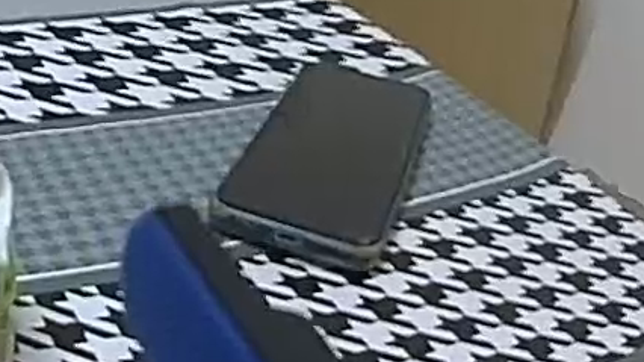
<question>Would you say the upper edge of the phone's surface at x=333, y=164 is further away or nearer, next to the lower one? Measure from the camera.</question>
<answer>Further away.</answer>
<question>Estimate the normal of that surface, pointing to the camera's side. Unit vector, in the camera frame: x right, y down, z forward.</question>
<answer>(0.20, -0.85, -0.50)</answer>
